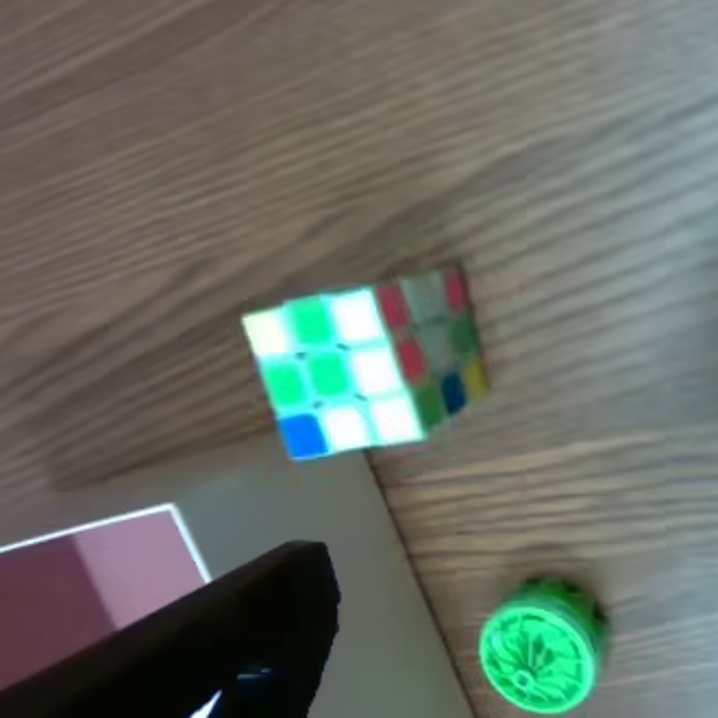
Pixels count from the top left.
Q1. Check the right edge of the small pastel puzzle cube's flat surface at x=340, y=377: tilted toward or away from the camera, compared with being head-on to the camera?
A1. Toward.

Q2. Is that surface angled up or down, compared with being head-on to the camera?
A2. Down.

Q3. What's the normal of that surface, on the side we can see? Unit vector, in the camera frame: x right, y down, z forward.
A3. (-0.58, 0.26, -0.78)

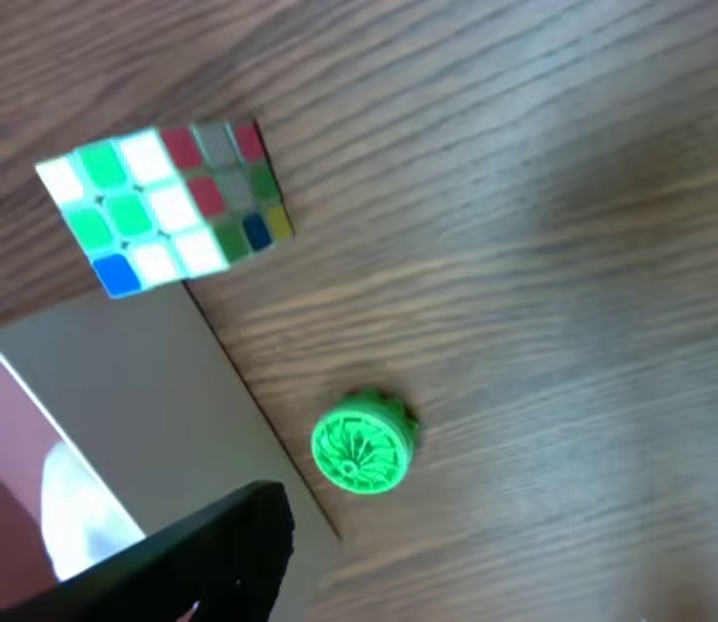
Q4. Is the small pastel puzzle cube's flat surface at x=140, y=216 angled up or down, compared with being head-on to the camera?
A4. Down.

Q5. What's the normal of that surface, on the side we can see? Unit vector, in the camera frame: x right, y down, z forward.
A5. (-0.38, 0.37, -0.84)

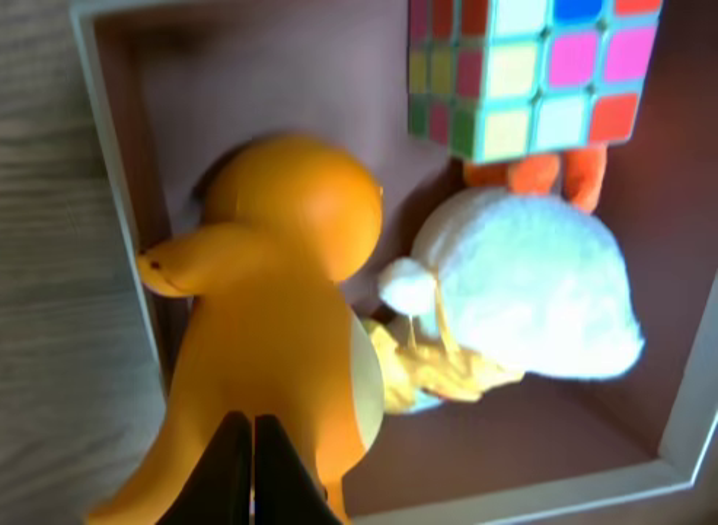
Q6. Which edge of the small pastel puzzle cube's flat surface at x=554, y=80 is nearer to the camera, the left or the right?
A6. The left edge.

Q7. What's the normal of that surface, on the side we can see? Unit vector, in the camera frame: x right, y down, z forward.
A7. (0.25, 0.40, -0.88)

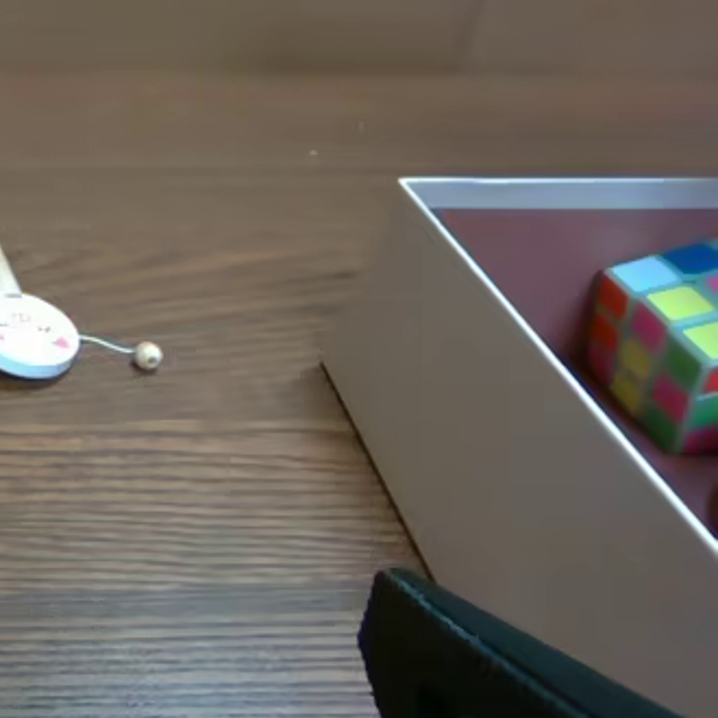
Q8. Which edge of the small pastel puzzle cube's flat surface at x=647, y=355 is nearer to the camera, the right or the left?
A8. The right edge.

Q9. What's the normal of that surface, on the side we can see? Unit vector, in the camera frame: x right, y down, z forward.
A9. (-0.90, 0.21, -0.39)

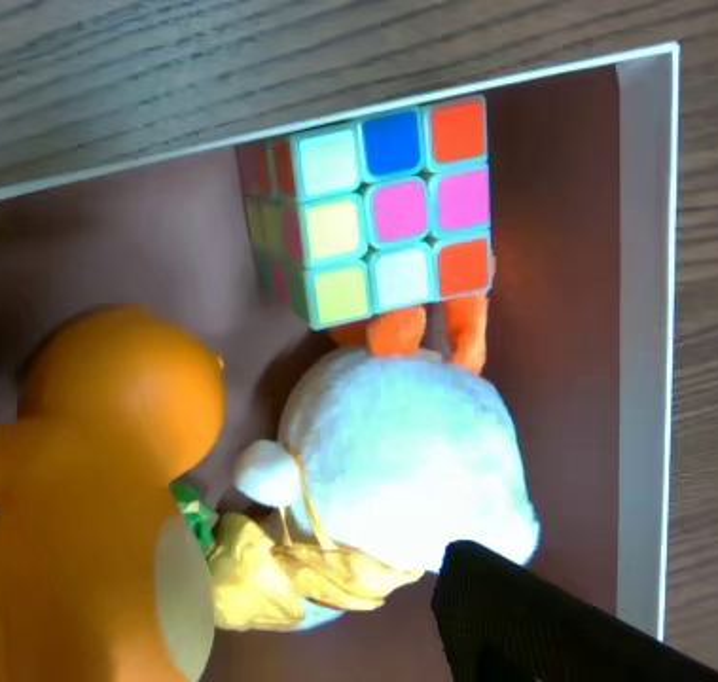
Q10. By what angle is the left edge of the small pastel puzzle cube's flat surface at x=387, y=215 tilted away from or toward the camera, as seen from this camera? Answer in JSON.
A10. {"direction": "toward", "degrees": 24}

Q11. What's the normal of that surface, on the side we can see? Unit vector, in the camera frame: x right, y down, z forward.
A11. (0.37, 0.27, -0.89)

